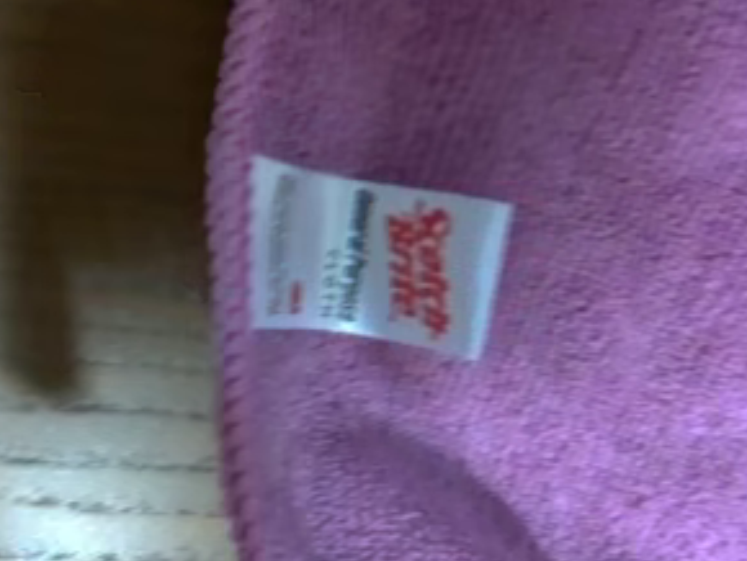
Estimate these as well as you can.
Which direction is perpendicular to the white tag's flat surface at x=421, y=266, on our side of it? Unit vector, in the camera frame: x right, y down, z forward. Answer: (0.20, 0.21, -0.96)
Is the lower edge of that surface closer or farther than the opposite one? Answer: farther
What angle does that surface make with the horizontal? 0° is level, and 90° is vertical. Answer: 8 deg
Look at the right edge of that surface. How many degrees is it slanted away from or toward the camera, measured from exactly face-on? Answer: away by 15 deg
